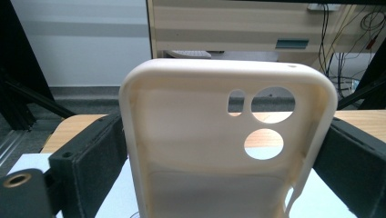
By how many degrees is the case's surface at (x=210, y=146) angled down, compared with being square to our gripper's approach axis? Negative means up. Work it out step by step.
Normal (right, down, forward): x=-0.03, y=0.45, z=-0.89
Fingers: x=0.00, y=-0.30, z=0.95
Result: 9
